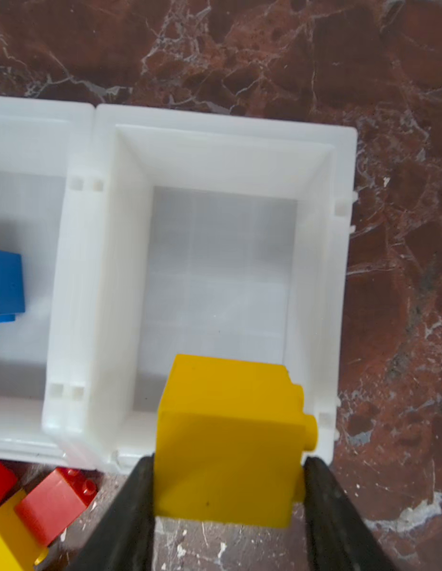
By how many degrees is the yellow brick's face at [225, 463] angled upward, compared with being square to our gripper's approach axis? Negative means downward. 17
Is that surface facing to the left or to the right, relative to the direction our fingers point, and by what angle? 1° to the right
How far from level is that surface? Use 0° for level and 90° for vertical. 12°
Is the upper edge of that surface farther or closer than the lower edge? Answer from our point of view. closer
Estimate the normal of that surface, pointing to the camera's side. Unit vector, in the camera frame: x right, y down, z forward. (0.01, 0.17, -0.98)
